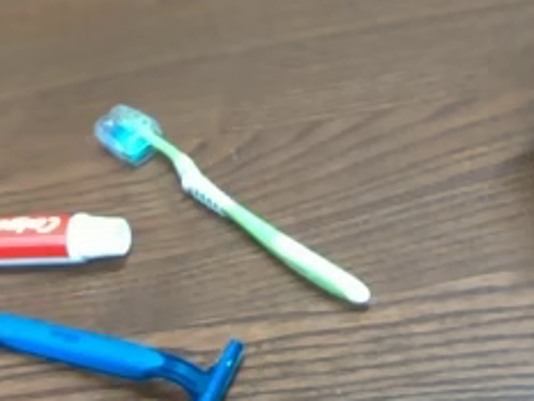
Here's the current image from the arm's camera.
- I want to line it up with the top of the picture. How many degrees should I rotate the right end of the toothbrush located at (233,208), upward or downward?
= turn it up by 37 degrees
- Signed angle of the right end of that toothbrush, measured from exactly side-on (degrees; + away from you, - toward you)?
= -44
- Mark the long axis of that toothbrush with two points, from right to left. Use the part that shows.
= (365,308) and (106,111)
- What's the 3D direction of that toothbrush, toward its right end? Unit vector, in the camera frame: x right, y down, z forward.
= x=0.63, y=0.44, z=-0.64
